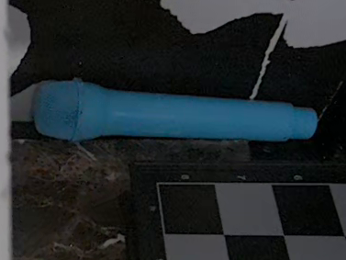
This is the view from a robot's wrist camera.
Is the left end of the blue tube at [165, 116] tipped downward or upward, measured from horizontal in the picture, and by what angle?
3 deg up
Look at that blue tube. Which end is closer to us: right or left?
left
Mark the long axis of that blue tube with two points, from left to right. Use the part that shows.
[33, 109] and [317, 124]
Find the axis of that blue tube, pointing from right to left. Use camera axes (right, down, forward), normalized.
x=-0.93, y=-0.06, z=-0.36
